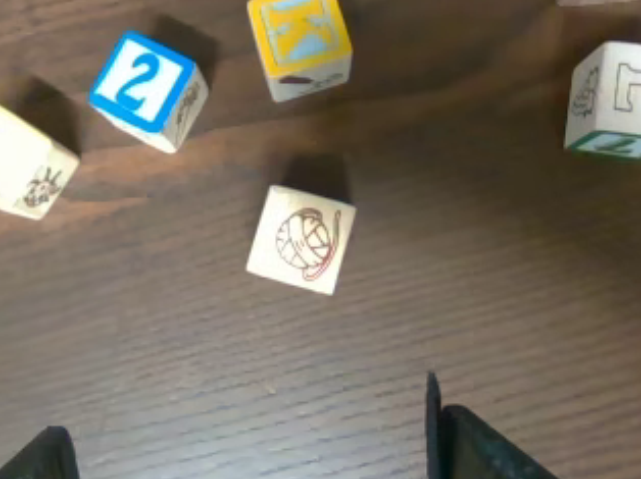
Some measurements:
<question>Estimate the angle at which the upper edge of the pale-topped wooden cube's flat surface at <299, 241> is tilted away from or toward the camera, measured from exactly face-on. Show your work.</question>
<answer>Normal (right, down, forward): x=0.02, y=-0.08, z=-1.00
Result: 4° away from the camera</answer>
